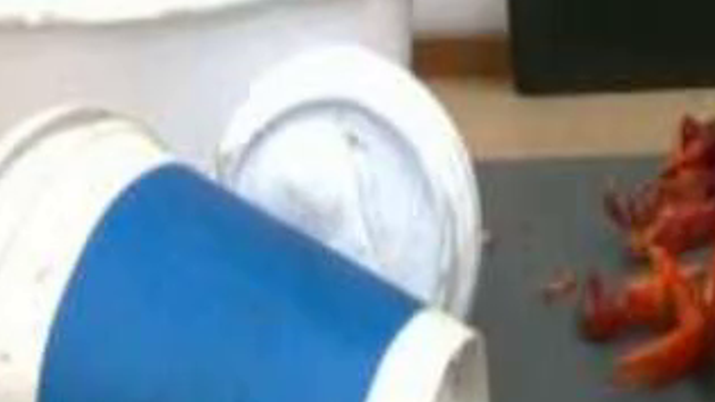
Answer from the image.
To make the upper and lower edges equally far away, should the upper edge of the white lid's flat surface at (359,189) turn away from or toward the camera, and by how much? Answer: turn it toward the camera by 2°
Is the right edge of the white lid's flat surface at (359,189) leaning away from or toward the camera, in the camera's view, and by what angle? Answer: toward by 6°
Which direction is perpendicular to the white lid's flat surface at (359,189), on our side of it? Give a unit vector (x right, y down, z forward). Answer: x=-0.10, y=-0.02, z=-0.99
